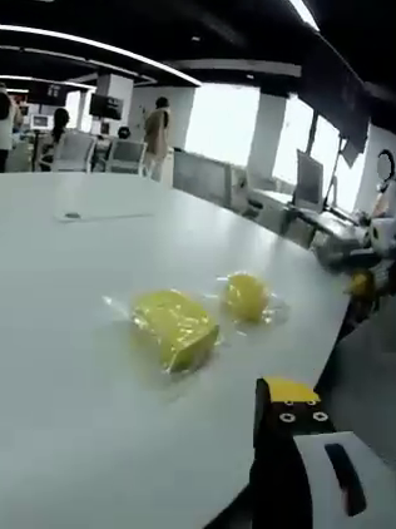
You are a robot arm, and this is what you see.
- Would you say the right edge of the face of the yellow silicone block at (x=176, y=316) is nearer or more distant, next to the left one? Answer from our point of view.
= more distant
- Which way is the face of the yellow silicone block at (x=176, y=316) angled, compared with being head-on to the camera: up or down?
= up
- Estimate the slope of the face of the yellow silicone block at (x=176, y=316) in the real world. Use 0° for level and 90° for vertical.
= 3 deg
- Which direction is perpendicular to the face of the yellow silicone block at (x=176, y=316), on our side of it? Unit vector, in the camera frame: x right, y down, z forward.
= x=0.26, y=-0.85, z=-0.45
